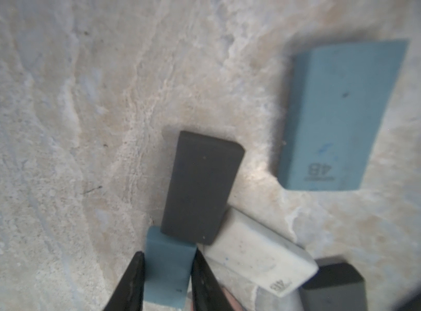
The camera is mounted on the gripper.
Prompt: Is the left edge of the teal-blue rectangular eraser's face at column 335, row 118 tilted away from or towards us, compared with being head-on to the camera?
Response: towards

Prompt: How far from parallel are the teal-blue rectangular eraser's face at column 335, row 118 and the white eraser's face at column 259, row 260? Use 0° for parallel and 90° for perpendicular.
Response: 1 deg

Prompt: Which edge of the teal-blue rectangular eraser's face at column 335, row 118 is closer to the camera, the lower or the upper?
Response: upper

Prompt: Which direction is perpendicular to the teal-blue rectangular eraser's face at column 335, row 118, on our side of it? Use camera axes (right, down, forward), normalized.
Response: x=0.08, y=0.35, z=-0.93

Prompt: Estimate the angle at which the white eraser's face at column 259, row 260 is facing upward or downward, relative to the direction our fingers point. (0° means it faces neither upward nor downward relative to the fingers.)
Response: 4 deg up

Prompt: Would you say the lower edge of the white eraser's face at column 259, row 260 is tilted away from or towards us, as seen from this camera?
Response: away

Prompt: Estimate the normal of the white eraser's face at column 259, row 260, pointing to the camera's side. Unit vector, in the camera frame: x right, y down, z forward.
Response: x=0.06, y=0.37, z=-0.93

